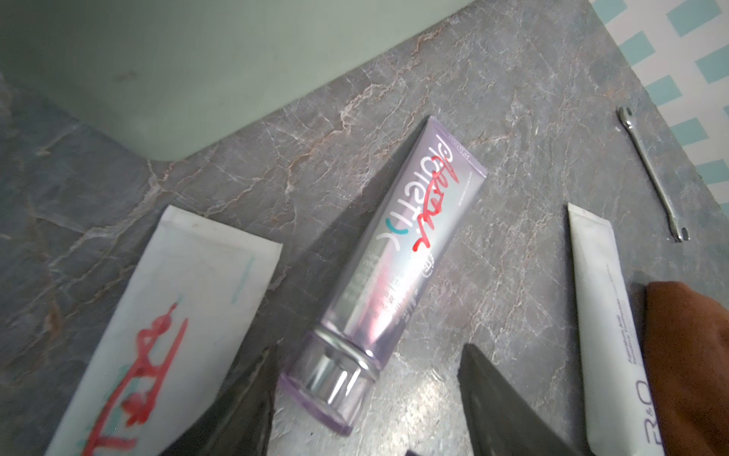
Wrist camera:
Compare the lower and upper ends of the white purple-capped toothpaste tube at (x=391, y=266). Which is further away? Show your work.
Ends: upper (x=459, y=129); lower (x=315, y=417)
Axis, lower to upper (right, down, forward): (0.48, -0.74, 0.46)
Result: the upper end
